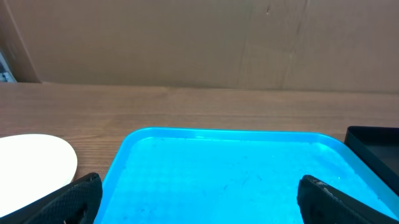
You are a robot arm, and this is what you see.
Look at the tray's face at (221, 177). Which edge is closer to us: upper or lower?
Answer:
the lower edge
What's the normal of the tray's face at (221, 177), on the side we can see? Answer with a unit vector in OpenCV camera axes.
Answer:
[0.05, -0.87, -0.49]
